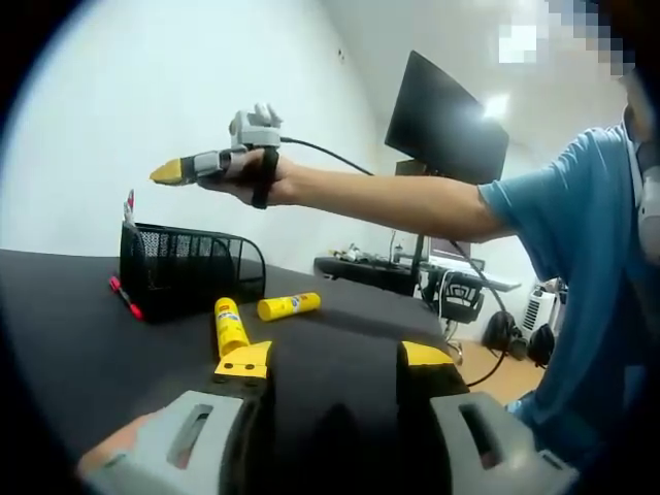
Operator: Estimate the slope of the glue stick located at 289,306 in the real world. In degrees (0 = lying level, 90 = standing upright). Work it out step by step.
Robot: Ends: left 257,312; right 320,299
Axis, right to left (right, down, forward): [-0.57, -0.05, -0.82]
Up: [0.17, -0.98, -0.03]
Result: 1 deg
